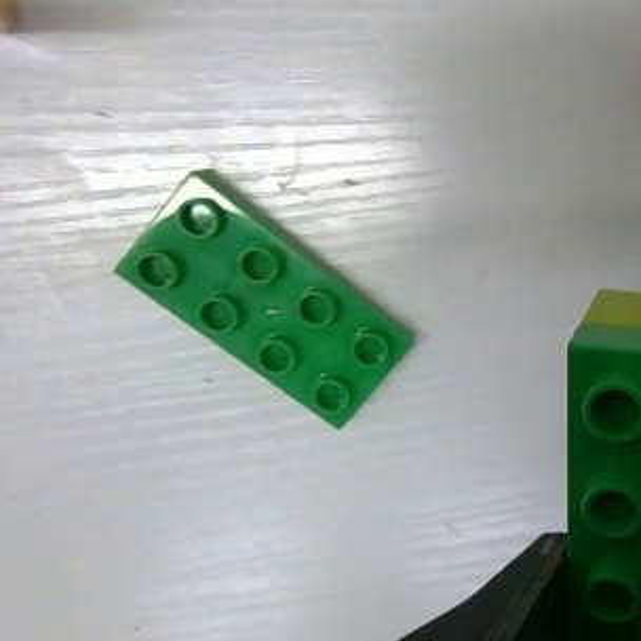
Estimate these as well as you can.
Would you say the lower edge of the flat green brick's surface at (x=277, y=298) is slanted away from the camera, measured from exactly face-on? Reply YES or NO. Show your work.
Normal (right, down, forward): x=-0.11, y=0.18, z=-0.98
Result: YES
